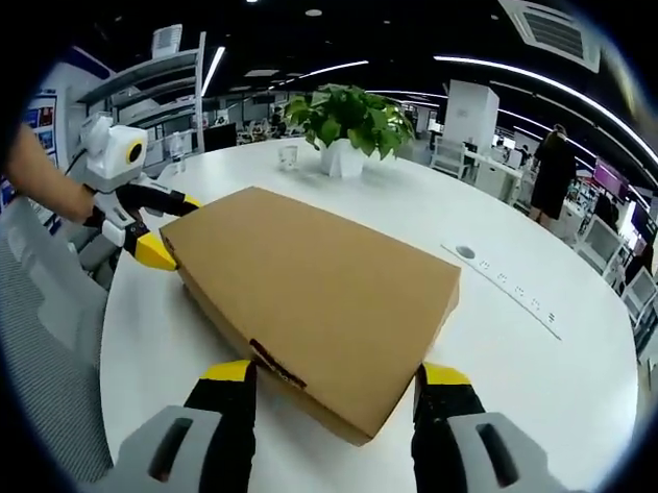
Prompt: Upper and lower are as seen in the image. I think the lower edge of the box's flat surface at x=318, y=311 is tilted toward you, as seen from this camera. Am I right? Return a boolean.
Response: true

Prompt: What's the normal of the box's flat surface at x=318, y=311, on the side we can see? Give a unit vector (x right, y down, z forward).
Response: x=0.02, y=-0.82, z=-0.57

